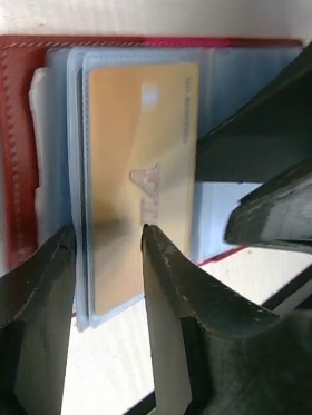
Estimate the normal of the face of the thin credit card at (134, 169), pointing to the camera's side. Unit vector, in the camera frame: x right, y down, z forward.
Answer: (0.68, 0.29, -0.67)
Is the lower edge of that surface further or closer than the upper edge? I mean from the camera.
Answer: Further.
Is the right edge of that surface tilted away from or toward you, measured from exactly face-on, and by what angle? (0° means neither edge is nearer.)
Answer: 42 deg away from me.
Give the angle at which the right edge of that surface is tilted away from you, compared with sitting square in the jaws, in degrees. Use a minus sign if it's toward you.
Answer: 38
